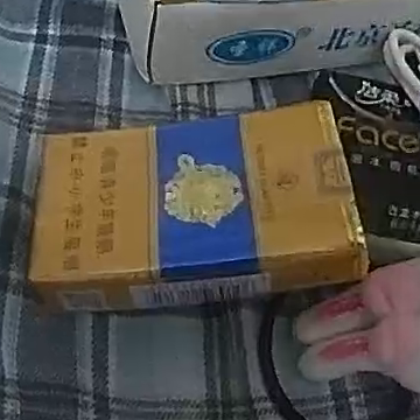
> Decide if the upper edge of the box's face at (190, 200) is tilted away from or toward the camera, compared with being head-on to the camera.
Away from the camera.
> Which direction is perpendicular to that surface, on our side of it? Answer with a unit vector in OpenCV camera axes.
x=-0.07, y=-0.57, z=-0.82
